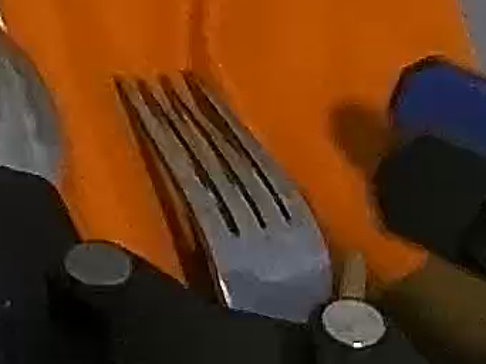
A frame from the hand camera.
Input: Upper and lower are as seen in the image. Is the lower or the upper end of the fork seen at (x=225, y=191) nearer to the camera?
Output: The lower end
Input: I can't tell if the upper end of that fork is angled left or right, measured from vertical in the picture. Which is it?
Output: Left
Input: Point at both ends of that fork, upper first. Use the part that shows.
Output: (x=141, y=61) and (x=303, y=321)
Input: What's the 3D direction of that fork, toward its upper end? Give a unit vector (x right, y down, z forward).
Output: (-0.53, -0.77, 0.36)
